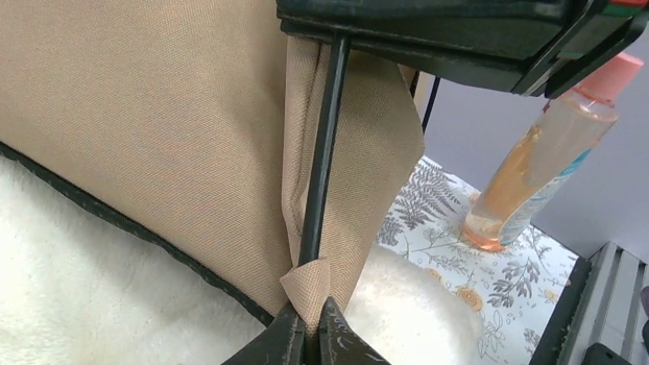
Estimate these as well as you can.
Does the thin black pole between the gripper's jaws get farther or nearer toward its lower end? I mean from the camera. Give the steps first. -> Ends: lower (306,266); upper (342,34)
Axis, upper to lower (right, down, forward): (-0.15, 0.98, -0.12)
Result: Nearer.
